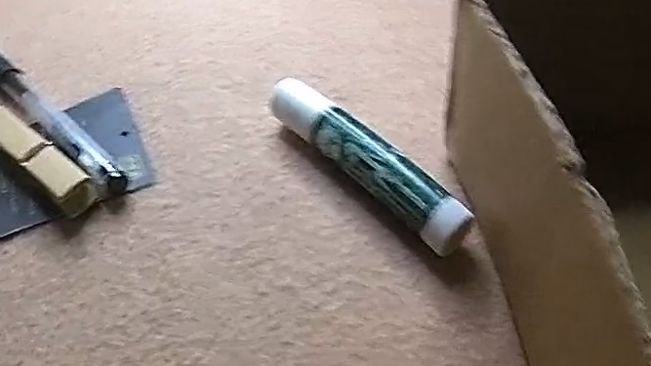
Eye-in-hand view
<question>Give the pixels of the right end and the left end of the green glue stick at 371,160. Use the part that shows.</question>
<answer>462,241 and 273,89</answer>
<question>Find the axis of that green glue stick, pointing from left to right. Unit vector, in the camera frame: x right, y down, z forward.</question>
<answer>(0.69, 0.56, -0.46)</answer>
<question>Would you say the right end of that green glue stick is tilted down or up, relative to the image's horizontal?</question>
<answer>Down.</answer>
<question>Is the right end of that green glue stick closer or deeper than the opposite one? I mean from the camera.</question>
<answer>Closer.</answer>
